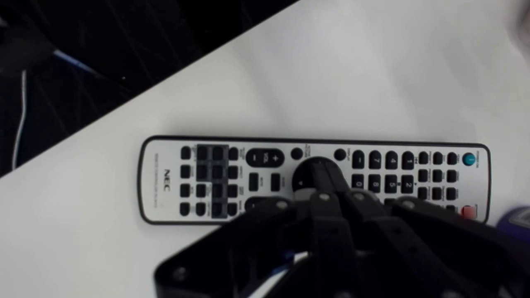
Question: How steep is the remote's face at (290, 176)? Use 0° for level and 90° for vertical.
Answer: 2°.

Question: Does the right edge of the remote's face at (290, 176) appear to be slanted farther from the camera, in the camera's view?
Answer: Yes.

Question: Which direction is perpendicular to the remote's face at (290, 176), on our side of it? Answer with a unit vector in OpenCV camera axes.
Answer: (0.11, 0.00, -0.99)

